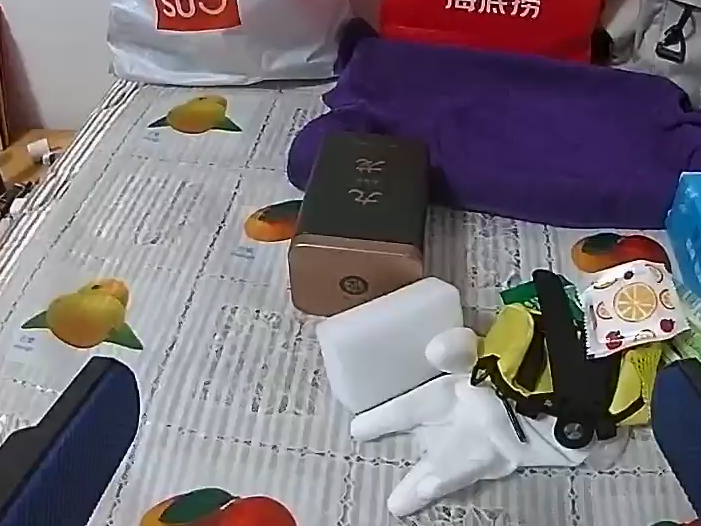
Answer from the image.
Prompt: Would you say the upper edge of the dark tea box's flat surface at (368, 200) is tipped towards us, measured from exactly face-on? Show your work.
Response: Normal (right, down, forward): [0.00, -0.68, -0.73]
Result: no

